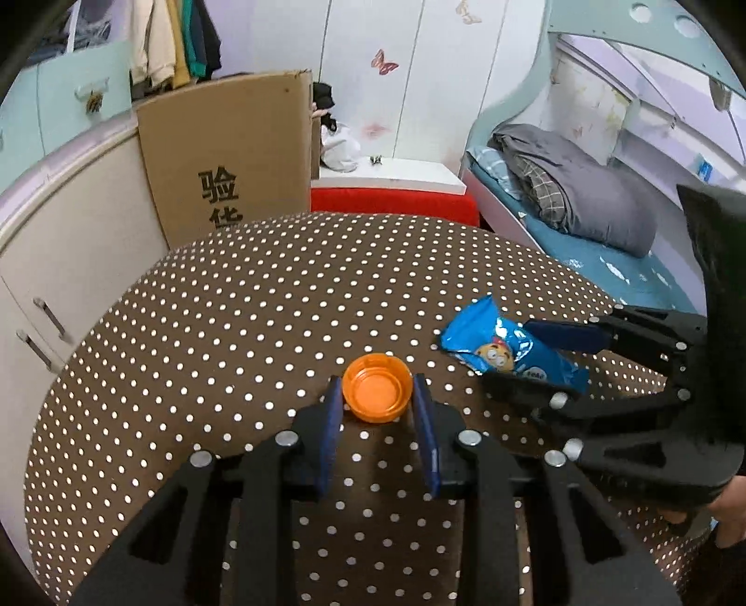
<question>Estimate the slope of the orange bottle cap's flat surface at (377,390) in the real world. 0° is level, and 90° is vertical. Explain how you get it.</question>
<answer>Normal (right, down, forward): [0.05, -0.40, -0.92]
Up: [0.11, -0.68, -0.72]
Result: 20 deg.</answer>
